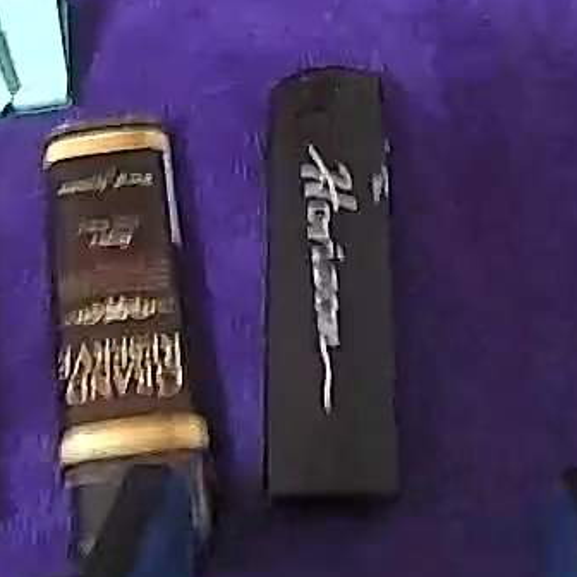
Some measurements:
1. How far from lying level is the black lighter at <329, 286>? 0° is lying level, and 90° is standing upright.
0°
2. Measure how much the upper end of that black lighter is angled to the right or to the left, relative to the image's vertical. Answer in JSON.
{"direction": "left", "degrees": 1}
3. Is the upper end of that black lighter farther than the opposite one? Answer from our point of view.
yes
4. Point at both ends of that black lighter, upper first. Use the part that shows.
<325, 67> and <333, 505>
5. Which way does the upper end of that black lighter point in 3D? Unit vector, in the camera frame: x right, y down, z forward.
[0.00, -0.89, 0.45]
